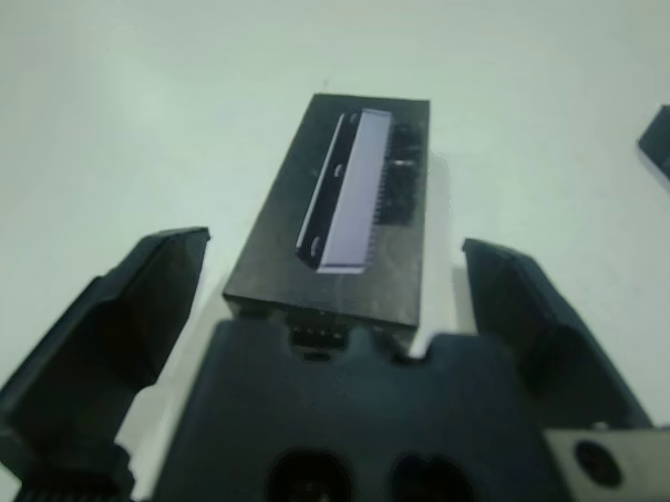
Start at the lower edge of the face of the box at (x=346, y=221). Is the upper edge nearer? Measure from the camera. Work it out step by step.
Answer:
Normal (right, down, forward): (-0.02, -0.63, -0.77)
Result: No.
